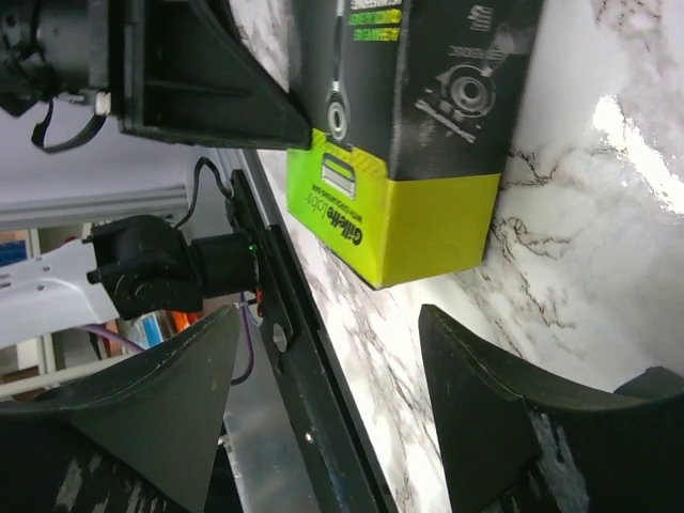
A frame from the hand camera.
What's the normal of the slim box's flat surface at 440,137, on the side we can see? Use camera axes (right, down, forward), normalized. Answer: x=0.38, y=0.39, z=-0.84
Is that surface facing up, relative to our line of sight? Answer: No.
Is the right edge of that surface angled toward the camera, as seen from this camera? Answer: No.
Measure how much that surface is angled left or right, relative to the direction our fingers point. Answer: 25° right.
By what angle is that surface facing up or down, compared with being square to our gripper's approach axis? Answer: 24° up.
